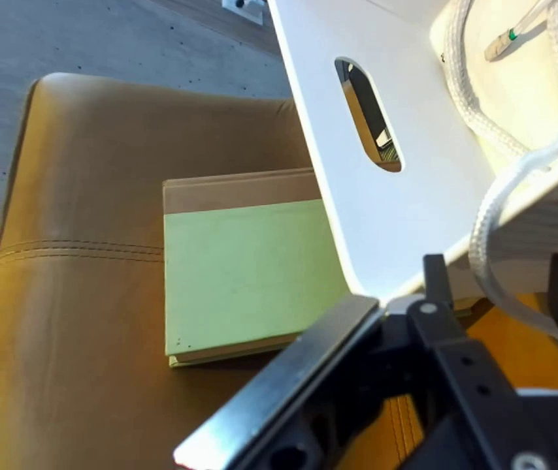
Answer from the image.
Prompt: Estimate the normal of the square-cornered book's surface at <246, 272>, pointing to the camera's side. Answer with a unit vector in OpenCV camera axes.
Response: (-0.03, -0.53, -0.84)

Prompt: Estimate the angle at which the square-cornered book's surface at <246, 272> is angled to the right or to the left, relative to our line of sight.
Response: 6° to the left.

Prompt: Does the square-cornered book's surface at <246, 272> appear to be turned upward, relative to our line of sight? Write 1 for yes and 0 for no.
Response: 1

